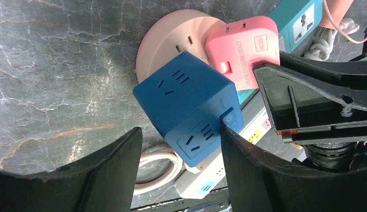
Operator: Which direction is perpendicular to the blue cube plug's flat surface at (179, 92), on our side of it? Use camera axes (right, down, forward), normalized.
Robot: (-0.25, -0.54, -0.80)
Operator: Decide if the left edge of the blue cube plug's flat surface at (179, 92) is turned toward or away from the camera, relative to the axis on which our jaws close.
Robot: Away from the camera.
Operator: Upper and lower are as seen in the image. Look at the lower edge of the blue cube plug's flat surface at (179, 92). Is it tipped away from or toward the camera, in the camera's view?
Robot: Toward the camera.
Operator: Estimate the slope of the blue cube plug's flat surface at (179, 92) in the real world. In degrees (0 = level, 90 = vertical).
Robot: 83 degrees.
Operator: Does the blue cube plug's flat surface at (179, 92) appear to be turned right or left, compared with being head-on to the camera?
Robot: Left.
